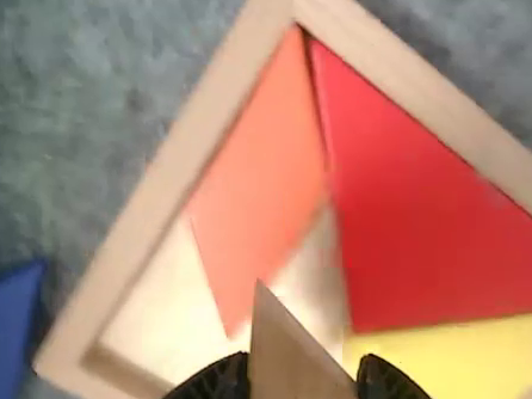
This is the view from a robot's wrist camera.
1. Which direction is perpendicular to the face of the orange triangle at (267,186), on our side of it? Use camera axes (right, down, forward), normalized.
[-0.07, 0.27, -0.96]
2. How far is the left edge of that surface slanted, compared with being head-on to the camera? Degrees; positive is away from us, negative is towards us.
4
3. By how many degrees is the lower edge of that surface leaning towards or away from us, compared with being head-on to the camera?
Away by 14°
